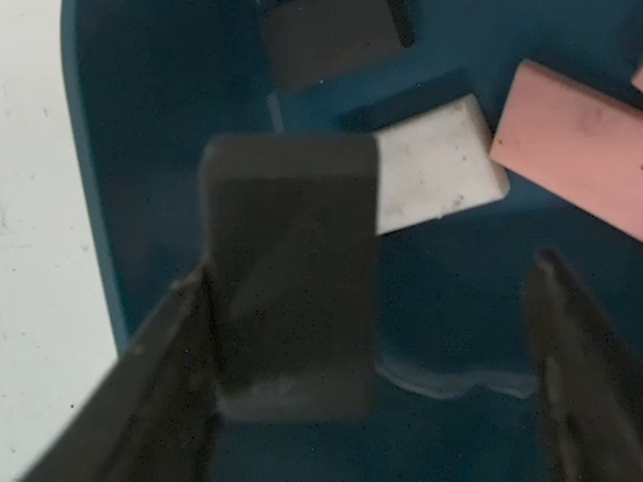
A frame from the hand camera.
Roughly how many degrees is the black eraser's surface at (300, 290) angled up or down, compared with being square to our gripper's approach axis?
19° up
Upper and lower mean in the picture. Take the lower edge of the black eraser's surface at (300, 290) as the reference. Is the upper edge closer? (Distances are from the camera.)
yes
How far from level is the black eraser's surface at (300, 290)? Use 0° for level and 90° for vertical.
27°
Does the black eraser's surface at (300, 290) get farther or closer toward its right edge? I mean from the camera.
closer
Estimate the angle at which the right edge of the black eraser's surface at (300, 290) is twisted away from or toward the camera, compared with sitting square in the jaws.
1° toward
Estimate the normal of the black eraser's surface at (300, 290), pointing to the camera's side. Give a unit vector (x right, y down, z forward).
x=-0.10, y=0.54, z=-0.84
